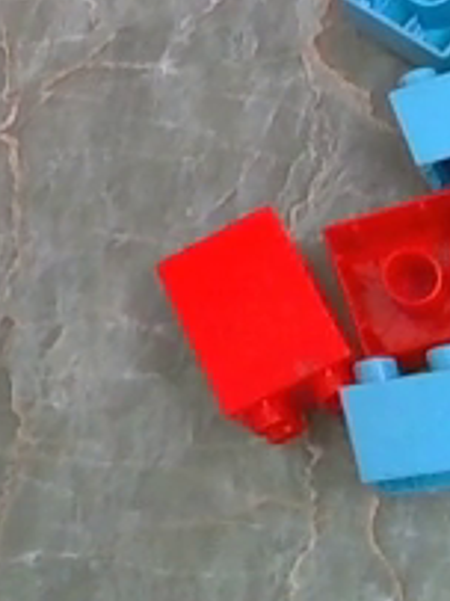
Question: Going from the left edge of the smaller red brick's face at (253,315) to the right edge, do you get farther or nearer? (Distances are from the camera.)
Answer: nearer

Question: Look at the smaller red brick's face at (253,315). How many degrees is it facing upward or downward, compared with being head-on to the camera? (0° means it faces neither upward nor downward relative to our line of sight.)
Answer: up by 11°

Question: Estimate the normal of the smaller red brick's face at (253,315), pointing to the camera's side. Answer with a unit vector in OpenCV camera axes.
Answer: x=-0.24, y=-0.19, z=-0.95

